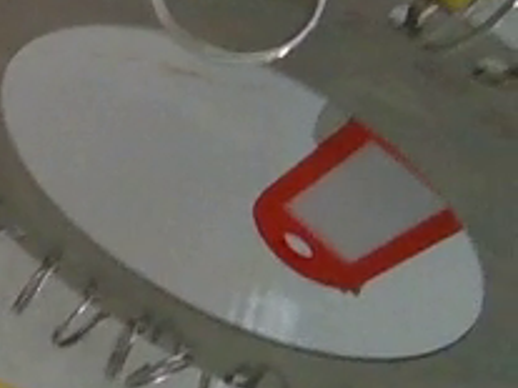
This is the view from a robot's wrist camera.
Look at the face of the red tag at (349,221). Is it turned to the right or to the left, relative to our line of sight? to the left
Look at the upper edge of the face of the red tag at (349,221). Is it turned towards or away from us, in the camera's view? towards us
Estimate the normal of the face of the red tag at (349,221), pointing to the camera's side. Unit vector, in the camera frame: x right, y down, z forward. [-0.46, 0.72, -0.52]
